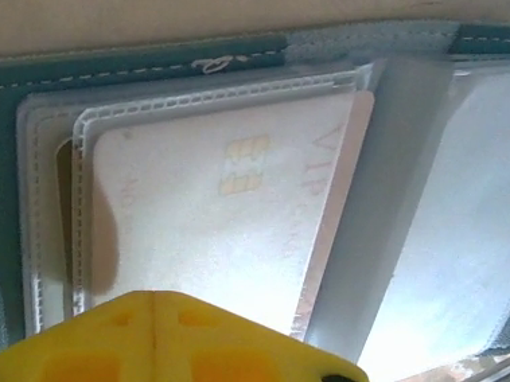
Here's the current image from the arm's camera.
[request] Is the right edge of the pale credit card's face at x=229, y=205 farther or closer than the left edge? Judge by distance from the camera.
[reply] Farther
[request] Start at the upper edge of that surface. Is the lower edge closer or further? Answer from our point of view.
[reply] Further
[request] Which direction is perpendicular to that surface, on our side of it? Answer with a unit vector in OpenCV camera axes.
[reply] (0.55, 0.52, -0.65)
